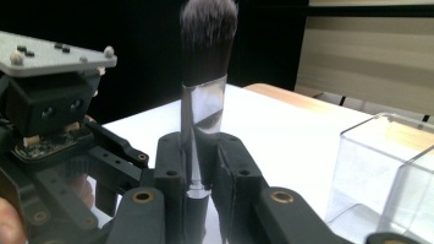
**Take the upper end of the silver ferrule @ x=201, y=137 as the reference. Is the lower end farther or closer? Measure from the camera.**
Farther

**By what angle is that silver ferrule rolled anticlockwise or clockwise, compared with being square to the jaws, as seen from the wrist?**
0°

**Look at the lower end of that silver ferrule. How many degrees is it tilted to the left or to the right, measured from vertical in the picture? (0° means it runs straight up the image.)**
Left by 2°

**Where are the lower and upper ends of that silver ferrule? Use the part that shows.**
x=198, y=198 and x=203, y=75

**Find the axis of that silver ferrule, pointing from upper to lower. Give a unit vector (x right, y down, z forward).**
[-0.05, 0.97, 0.25]

